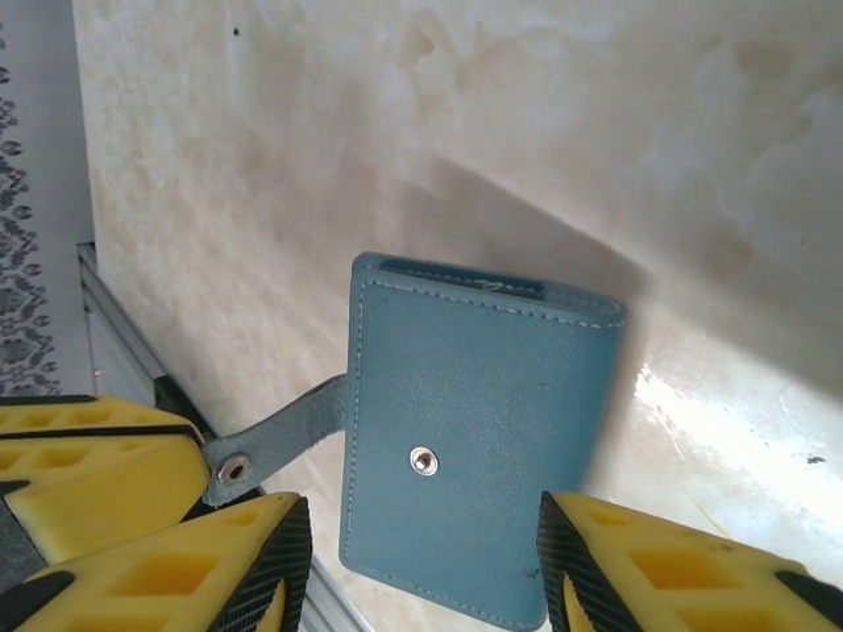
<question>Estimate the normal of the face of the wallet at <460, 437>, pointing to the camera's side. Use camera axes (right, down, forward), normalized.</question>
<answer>x=-0.37, y=0.28, z=-0.89</answer>
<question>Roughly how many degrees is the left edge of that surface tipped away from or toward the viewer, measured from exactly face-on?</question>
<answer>21 degrees away from the viewer</answer>
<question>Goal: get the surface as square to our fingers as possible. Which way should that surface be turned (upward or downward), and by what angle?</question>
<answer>turn it 8 degrees downward</answer>
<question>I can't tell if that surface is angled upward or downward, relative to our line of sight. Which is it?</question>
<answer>downward</answer>
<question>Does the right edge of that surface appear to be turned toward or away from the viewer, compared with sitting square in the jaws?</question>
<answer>toward the viewer</answer>
